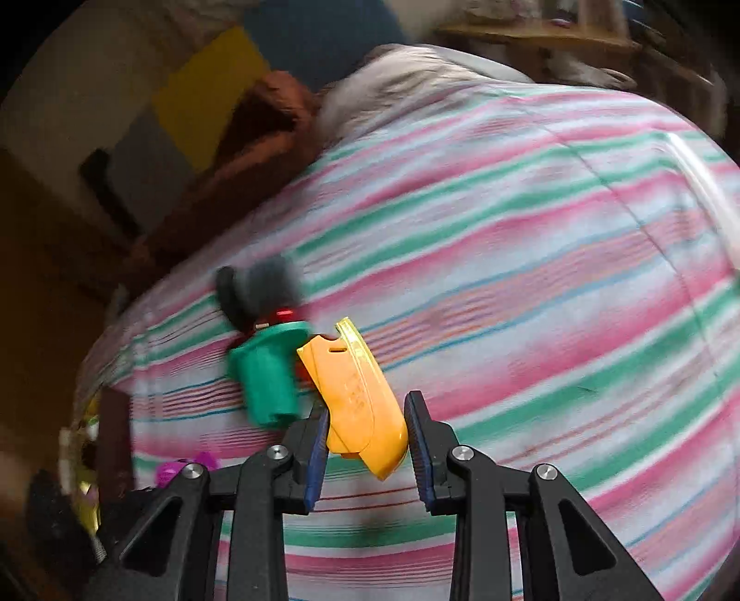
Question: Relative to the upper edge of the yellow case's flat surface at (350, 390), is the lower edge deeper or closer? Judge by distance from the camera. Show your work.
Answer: Normal (right, down, forward): [-0.14, -0.60, -0.79]
Result: closer

